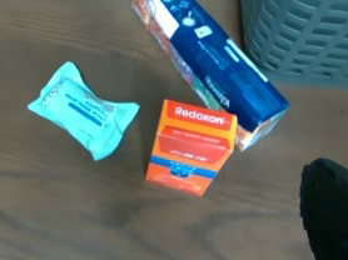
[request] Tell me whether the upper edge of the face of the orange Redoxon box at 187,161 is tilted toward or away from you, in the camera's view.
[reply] toward me
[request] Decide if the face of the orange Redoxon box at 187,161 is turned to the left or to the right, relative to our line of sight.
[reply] to the left
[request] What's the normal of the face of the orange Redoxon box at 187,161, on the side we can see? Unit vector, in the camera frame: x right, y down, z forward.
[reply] [-0.21, 0.88, -0.42]
